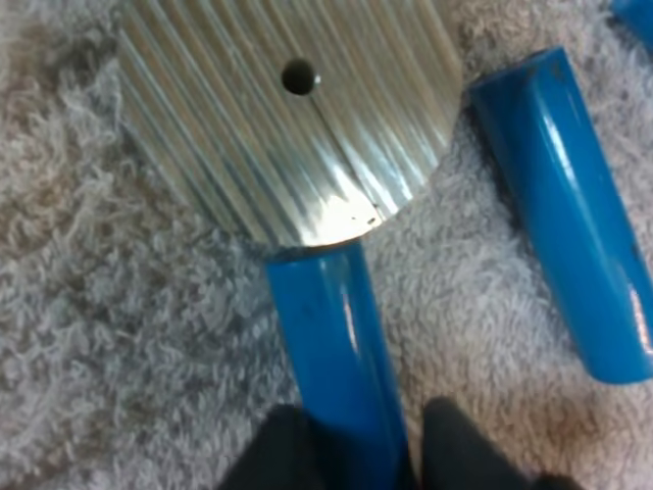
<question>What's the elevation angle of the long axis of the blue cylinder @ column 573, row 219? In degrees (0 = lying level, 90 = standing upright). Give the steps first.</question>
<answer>Ends: upper column 517, row 62; lower column 632, row 382
Axis, lower to upper (right, down, forward): [-0.40, -0.90, -0.17]
Up: [0.18, 0.10, -0.98]
Result: 0°.</answer>
